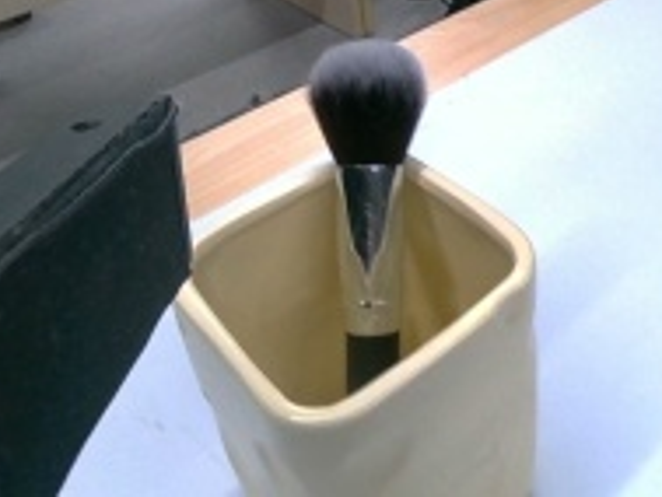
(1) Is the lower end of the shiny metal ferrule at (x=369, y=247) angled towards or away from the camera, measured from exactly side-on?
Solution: away from the camera
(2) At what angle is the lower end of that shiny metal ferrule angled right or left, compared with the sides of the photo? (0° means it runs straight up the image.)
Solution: right by 1 degree
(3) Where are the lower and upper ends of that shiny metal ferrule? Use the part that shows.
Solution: (x=371, y=333) and (x=367, y=165)
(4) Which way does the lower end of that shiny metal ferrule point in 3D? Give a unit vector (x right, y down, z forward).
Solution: [0.05, 0.94, 0.33]
